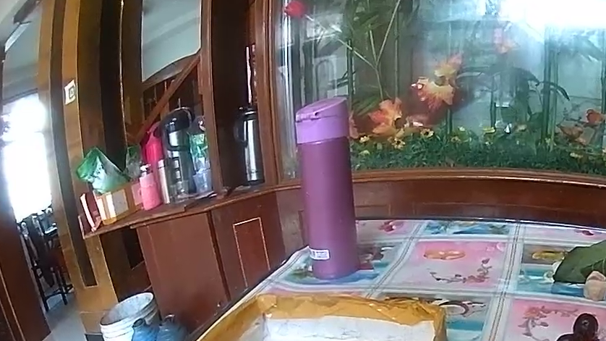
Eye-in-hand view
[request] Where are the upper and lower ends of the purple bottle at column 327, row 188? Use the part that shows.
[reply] column 319, row 100 and column 340, row 277
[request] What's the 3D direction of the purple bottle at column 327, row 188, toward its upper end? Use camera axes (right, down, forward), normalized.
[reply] [-0.17, -0.98, -0.11]
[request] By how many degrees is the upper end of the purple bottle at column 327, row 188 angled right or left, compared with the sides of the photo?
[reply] left by 7°
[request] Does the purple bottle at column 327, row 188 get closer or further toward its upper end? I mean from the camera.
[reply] closer
